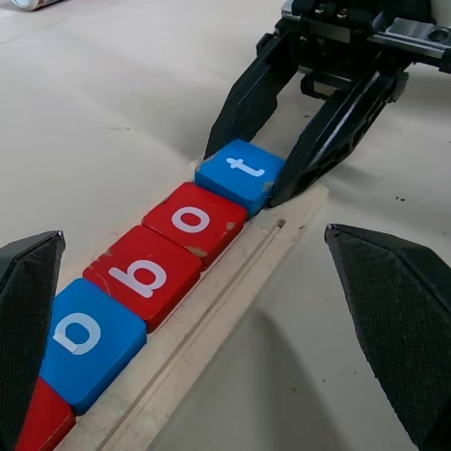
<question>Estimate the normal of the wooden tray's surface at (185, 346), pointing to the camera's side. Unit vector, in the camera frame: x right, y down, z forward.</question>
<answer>[0.17, -0.66, -0.73]</answer>
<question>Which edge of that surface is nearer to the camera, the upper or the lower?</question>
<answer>lower</answer>
